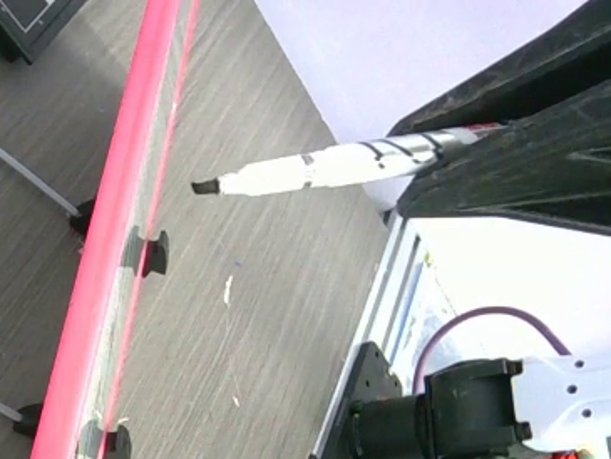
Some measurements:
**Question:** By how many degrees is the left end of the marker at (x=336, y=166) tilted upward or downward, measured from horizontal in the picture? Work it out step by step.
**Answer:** Ends: left (x=193, y=193); right (x=501, y=135)
Result: Downward by 11°

